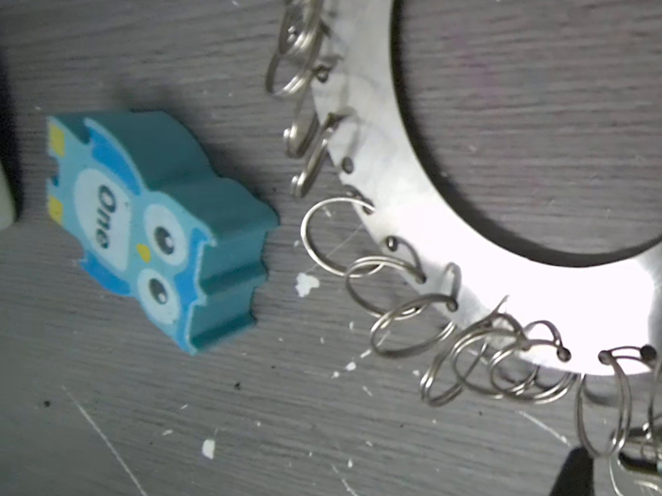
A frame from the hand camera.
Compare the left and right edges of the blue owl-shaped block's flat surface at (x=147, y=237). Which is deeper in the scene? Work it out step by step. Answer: Normal (right, down, forward): (-0.75, 0.30, -0.59)
Result: the left edge
